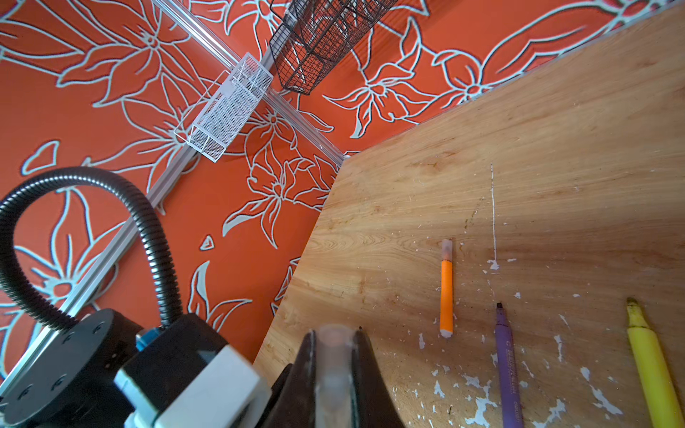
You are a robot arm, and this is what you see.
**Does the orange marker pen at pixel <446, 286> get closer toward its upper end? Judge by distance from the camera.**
nope

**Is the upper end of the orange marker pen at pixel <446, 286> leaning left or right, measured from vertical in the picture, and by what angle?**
0 degrees

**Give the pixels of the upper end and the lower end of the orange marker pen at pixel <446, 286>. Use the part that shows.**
<446, 239> and <447, 338>

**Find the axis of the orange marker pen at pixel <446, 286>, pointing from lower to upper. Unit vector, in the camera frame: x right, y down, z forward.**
x=0.24, y=-0.81, z=0.54

